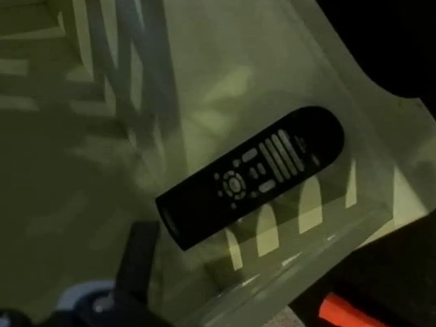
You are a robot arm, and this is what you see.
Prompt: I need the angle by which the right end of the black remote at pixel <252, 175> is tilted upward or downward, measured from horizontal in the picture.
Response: 34 deg up

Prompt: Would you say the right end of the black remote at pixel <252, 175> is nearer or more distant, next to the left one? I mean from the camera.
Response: nearer

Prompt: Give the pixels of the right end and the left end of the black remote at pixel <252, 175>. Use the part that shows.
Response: <338, 118> and <167, 231>

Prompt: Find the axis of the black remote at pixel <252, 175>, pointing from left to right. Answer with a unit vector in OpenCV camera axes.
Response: [0.54, -0.40, -0.73]

